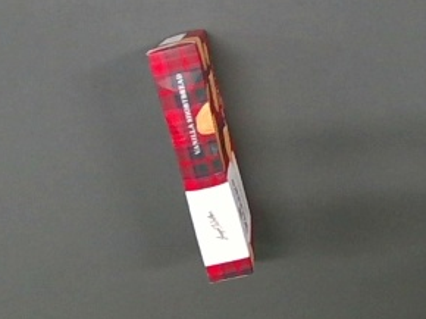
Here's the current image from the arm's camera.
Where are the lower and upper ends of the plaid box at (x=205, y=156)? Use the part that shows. (x=238, y=276) and (x=173, y=36)
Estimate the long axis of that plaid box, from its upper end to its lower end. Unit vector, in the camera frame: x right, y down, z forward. (0.25, 0.93, 0.28)
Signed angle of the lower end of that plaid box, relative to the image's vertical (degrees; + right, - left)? 15
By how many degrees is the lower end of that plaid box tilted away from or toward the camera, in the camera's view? Away from the camera by 16°.
